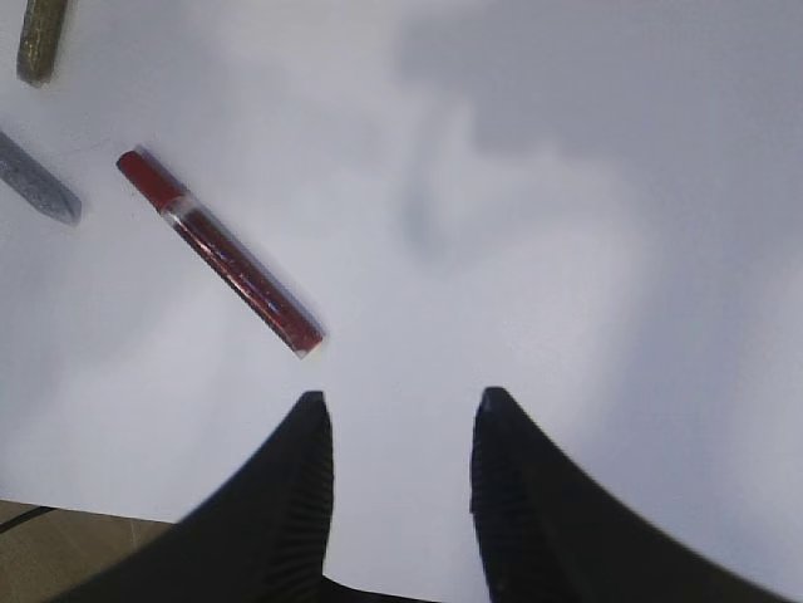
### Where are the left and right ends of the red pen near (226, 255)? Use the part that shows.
(124, 154) and (317, 346)

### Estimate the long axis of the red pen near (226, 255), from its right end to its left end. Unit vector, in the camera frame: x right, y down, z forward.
(-0.71, -0.70, 0.06)

